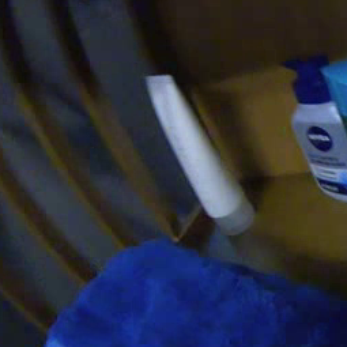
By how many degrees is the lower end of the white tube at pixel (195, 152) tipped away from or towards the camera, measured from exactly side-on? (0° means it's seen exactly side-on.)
22° away from the camera.

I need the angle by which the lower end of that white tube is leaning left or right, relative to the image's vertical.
29° right.

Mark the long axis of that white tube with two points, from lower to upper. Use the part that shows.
(244, 231) and (155, 72)

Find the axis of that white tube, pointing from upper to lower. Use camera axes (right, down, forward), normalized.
(0.50, 0.78, 0.37)

